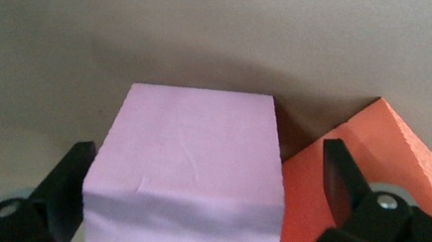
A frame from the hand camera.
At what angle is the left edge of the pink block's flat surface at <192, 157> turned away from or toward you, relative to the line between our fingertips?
toward by 4 deg

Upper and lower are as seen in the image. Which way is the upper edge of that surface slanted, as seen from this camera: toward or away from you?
away

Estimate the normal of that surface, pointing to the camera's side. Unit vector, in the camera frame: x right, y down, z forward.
[0.04, -0.78, -0.62]

